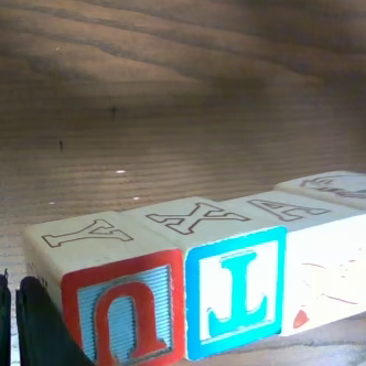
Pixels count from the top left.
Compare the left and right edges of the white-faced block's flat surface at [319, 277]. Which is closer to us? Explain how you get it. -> Normal (right, down, forward): [0.63, 0.16, -0.76]
Result: The left edge
